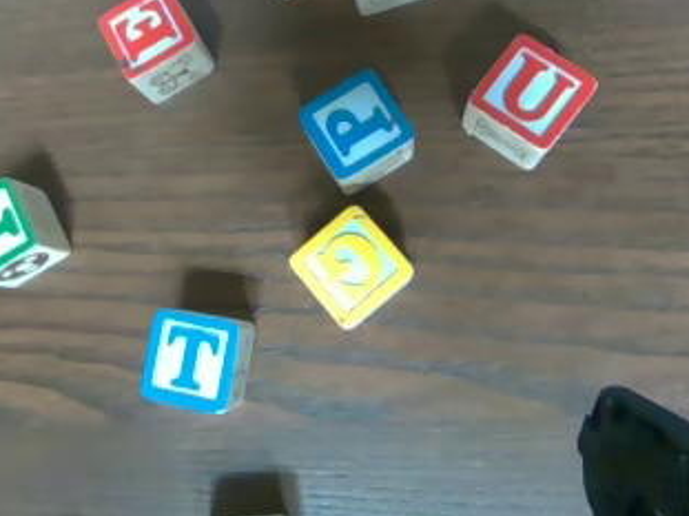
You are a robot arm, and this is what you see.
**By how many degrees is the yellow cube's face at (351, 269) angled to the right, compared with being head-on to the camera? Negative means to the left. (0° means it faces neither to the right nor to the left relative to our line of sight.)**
-2

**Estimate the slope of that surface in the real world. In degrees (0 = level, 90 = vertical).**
2 degrees.

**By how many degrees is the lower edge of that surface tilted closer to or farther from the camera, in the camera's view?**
3 degrees closer to the camera.

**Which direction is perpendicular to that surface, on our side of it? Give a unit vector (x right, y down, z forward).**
x=-0.04, y=-0.07, z=-1.00

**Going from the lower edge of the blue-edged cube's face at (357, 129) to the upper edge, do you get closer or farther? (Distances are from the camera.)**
Farther.

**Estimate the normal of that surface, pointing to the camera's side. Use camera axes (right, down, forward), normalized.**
x=-0.08, y=-0.07, z=-0.99

